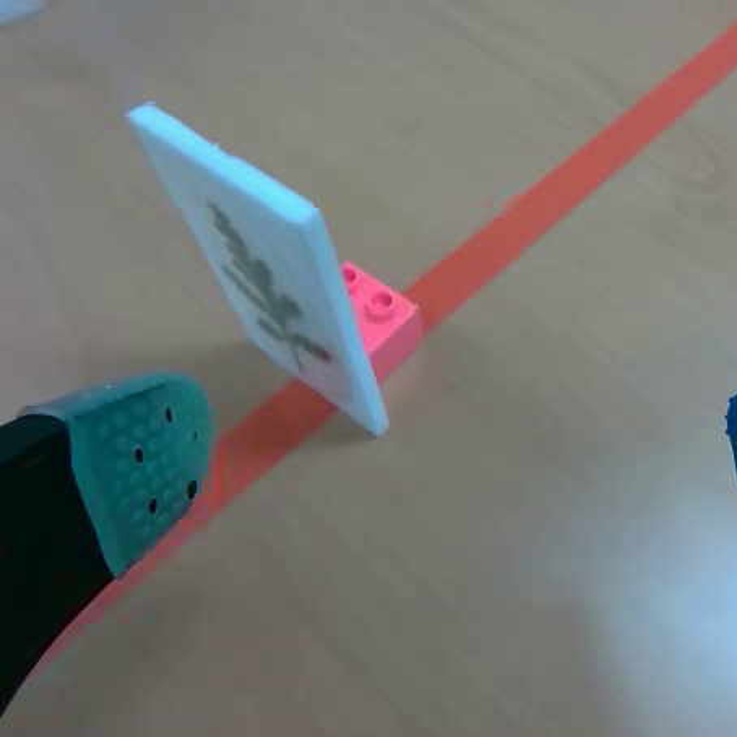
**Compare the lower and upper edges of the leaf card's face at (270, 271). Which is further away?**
The lower edge

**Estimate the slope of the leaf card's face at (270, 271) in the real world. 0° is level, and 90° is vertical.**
89°

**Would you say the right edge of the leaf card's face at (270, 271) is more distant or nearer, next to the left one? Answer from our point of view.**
Nearer

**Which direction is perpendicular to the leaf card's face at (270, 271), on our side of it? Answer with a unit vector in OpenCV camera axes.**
(-0.66, 0.68, -0.30)

